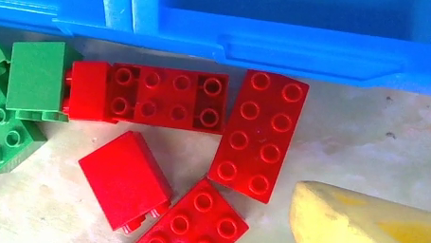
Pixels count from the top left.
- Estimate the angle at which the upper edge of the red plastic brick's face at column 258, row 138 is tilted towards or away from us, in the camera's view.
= 0°
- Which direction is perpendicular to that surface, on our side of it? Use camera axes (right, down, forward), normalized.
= [0.04, -0.03, -1.00]
